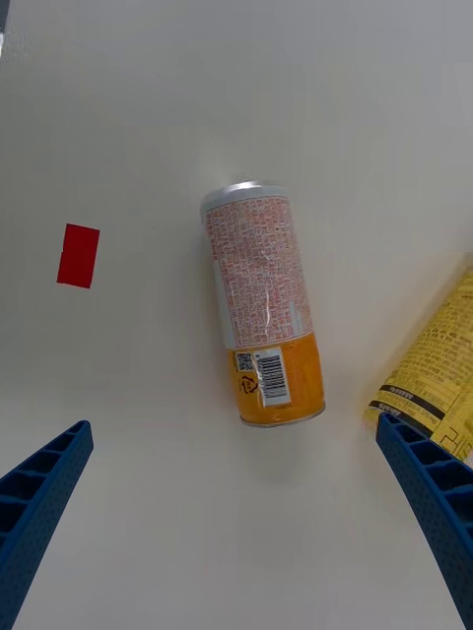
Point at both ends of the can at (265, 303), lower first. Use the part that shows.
(290, 423) and (239, 183)
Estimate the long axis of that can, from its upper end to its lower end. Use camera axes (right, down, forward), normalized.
[0.21, 0.98, 0.04]
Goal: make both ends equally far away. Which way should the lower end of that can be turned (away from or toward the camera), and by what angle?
turn it toward the camera by 2 degrees
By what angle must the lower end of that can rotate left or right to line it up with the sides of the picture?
turn it left by 12 degrees
